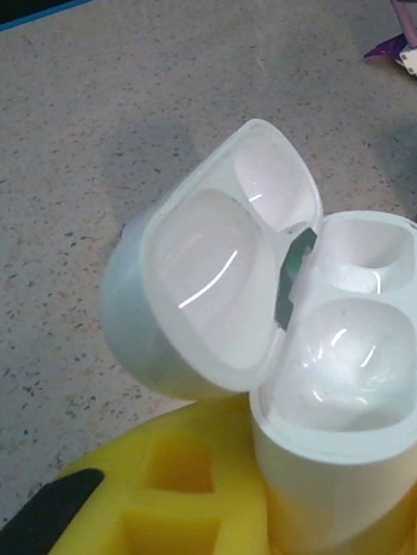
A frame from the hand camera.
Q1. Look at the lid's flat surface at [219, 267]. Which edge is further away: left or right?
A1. Right

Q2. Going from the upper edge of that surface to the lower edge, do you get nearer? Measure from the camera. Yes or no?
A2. Yes

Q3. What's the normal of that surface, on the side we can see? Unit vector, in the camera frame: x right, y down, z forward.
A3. x=0.71, y=-0.46, z=-0.54

